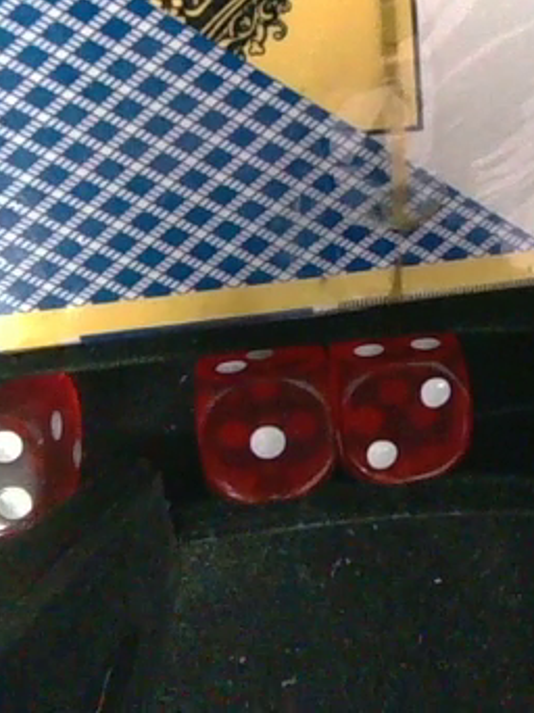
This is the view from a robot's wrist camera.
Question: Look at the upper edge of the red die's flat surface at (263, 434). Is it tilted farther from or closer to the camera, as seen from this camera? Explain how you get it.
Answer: Normal (right, down, forward): [-0.03, 0.26, -0.96]
Result: closer to the camera

